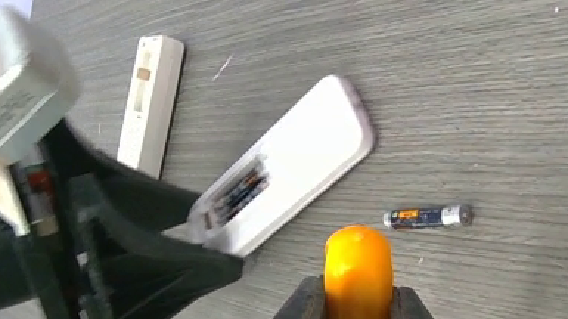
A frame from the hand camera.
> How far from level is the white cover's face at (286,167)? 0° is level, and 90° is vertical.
6°.
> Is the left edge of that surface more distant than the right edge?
Yes.
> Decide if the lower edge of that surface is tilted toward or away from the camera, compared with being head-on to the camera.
Toward.
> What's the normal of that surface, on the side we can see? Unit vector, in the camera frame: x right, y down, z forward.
[-0.69, -0.26, -0.68]
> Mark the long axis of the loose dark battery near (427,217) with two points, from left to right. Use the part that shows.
(382,220) and (473,214)
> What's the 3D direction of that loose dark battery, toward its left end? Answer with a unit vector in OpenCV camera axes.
[-0.67, 0.13, 0.73]
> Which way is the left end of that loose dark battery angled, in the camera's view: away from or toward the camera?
Away.
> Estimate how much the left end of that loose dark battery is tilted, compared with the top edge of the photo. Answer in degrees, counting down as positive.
4
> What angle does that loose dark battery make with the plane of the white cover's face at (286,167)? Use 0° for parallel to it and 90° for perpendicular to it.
4°.
